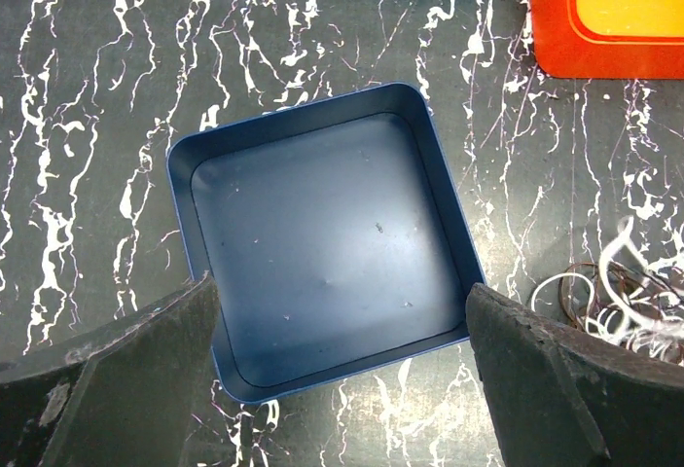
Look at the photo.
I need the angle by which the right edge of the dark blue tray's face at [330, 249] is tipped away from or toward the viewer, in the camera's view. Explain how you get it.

Normal (right, down, forward): [0.03, -0.13, -0.99]
Result: 0°

